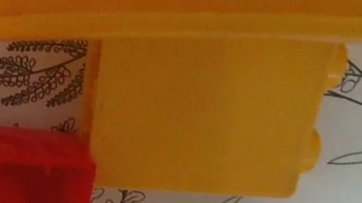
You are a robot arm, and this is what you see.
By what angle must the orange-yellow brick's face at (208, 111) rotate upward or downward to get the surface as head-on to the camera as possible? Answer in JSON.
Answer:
{"turn": "up", "degrees": 16}
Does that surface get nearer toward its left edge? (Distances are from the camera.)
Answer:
Yep.
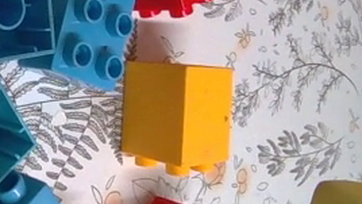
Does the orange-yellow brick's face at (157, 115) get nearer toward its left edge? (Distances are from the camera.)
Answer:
Nope.
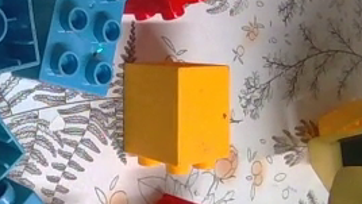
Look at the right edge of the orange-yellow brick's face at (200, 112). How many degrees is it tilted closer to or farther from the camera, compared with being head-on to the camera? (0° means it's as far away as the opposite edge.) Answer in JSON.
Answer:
{"direction": "farther", "degrees": 49}
